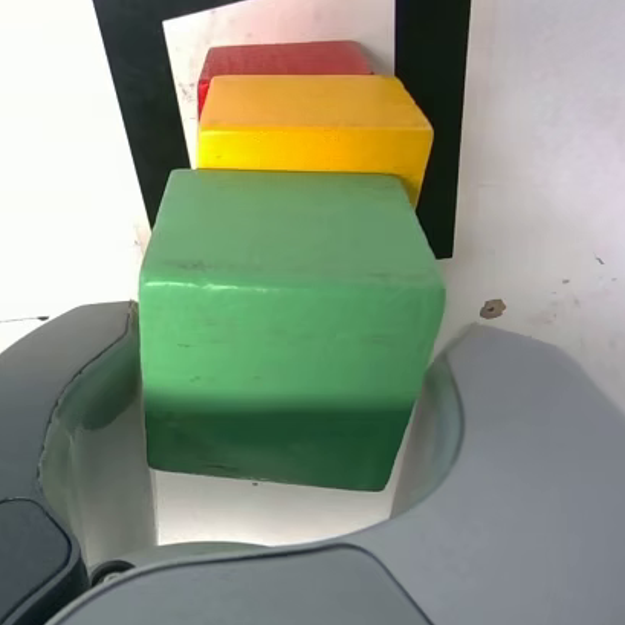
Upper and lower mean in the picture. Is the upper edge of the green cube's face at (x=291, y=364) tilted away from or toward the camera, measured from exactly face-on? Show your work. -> Normal (right, down, forward): [0.06, 0.52, -0.85]
Result: Toward the camera.
